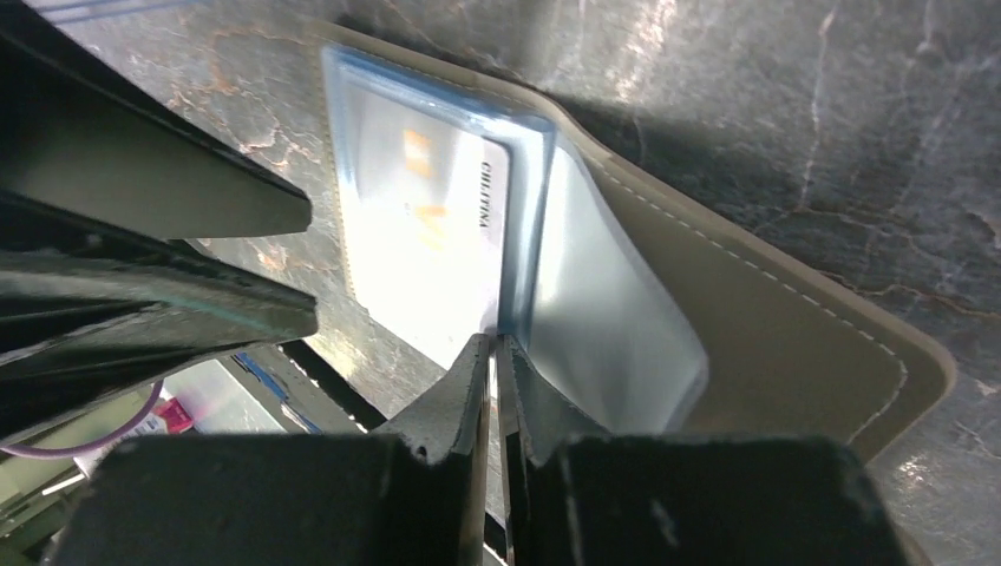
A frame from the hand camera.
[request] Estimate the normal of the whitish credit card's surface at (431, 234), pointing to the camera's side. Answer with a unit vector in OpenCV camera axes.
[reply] [-0.67, 0.44, -0.60]
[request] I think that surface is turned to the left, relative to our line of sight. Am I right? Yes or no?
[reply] Yes
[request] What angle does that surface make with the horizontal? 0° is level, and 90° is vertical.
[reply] 5°
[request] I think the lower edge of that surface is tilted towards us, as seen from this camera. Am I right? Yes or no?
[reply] No
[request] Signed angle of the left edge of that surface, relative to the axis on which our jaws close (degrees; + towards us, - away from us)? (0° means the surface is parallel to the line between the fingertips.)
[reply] -42
